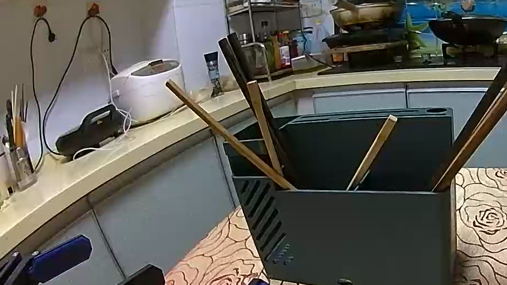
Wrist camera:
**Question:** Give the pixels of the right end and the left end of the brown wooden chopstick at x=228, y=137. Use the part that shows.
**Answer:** x=293, y=191 and x=167, y=81

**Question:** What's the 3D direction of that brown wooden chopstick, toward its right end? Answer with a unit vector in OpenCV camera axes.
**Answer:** x=0.76, y=0.64, z=0.10

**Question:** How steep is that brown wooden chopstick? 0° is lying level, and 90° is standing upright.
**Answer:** 54 degrees

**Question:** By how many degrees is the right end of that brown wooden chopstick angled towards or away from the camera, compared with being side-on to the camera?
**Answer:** 2 degrees away from the camera

